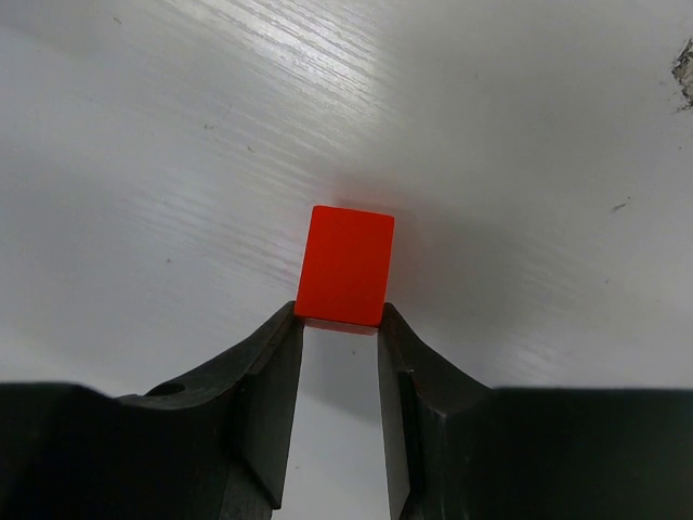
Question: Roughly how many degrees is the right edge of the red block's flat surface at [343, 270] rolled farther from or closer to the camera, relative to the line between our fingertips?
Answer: 4 degrees closer

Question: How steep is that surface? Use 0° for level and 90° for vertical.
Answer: 28 degrees

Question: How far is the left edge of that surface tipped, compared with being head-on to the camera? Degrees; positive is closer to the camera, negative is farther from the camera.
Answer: -6

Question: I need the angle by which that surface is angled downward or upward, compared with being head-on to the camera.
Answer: 4 degrees up

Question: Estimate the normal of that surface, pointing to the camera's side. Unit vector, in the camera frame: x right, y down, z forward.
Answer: (-0.10, -0.09, -0.99)

